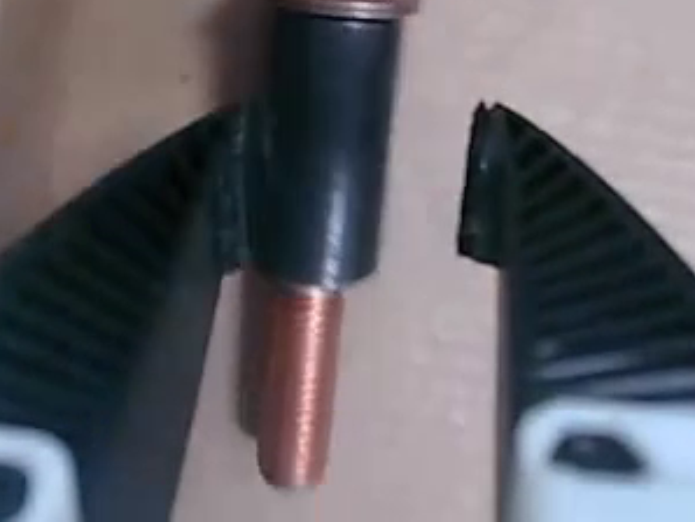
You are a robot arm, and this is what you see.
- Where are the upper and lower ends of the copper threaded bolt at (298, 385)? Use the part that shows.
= (306, 289) and (289, 488)
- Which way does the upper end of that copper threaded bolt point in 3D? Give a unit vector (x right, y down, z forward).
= x=0.08, y=-0.77, z=-0.63
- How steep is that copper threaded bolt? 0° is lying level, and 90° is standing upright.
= 21 degrees
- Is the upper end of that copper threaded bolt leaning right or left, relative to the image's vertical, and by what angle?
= 5 degrees right
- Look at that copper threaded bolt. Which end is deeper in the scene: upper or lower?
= the lower end
